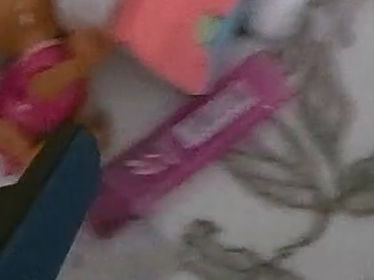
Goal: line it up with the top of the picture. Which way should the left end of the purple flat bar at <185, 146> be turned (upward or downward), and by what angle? turn it 39 degrees up
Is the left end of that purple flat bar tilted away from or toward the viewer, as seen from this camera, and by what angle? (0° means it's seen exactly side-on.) 1 degree away
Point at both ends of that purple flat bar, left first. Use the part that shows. <87, 224> and <283, 66>
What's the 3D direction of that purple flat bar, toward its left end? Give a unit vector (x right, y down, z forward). (-0.78, 0.63, 0.01)
